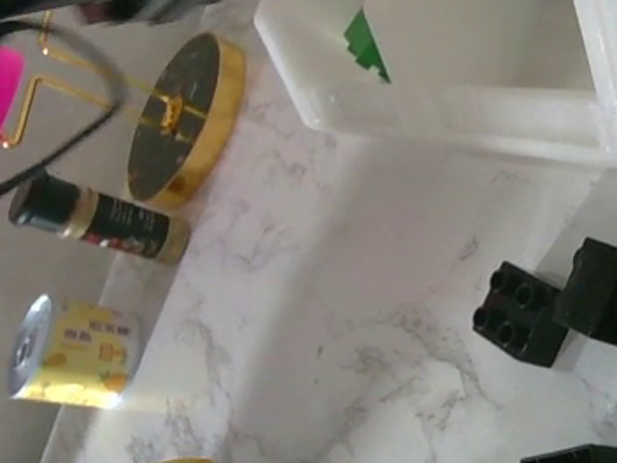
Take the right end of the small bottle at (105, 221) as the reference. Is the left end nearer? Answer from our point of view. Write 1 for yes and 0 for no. 1
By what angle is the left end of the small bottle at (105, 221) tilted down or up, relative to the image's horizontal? Up by 18 degrees.
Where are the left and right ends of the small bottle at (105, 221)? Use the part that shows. (15, 192) and (185, 247)
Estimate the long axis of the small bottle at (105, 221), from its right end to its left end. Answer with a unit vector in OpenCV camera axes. [-0.82, -0.33, -0.47]
